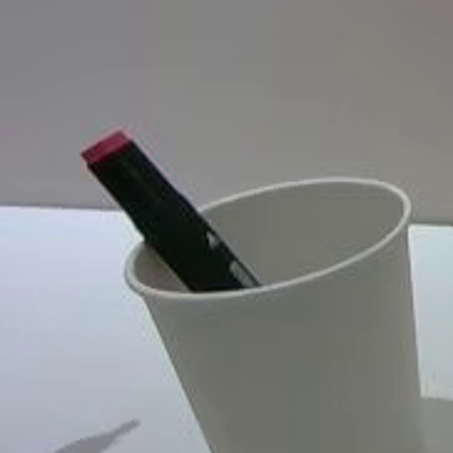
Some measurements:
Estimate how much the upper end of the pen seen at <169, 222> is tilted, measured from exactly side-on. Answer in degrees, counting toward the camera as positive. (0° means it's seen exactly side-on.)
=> 8
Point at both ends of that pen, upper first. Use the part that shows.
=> <99, 140> and <236, 300>
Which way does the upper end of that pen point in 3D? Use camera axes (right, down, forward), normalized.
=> x=-0.59, y=-0.79, z=-0.17
